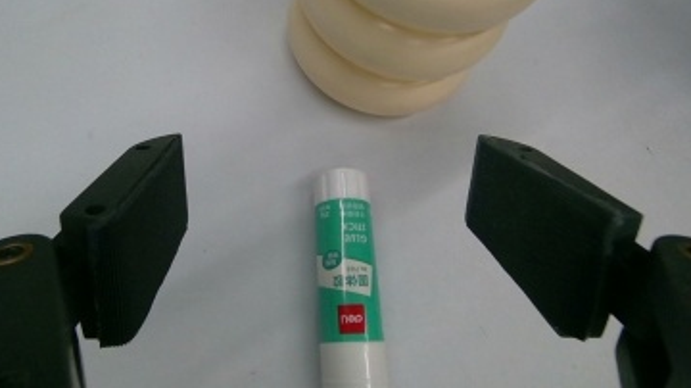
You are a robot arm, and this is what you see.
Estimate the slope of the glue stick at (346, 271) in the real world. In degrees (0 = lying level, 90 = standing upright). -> 2 degrees
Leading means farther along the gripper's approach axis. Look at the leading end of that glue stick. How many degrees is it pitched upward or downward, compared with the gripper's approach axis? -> Upward by 51 degrees
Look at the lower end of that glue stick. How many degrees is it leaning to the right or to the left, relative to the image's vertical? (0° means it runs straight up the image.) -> To the right by 4 degrees
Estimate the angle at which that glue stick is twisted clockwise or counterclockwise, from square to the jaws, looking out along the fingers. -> Counterclockwise by 2 degrees
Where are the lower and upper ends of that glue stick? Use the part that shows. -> (354, 387) and (340, 169)
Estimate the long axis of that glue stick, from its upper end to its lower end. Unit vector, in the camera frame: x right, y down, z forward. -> x=0.06, y=0.96, z=-0.28
